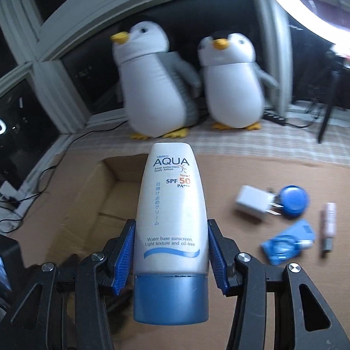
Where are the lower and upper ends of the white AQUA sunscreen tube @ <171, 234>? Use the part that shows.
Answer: <170, 325> and <171, 142>
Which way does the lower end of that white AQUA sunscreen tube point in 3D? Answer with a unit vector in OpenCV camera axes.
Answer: [0.01, 0.81, -0.59]
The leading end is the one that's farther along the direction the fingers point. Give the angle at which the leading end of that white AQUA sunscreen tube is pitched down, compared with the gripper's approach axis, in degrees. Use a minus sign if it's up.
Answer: -40
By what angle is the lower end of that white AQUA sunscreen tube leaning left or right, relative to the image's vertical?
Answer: 0°.
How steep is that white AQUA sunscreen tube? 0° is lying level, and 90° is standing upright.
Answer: 5°.
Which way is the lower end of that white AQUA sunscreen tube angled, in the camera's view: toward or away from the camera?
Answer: Toward.
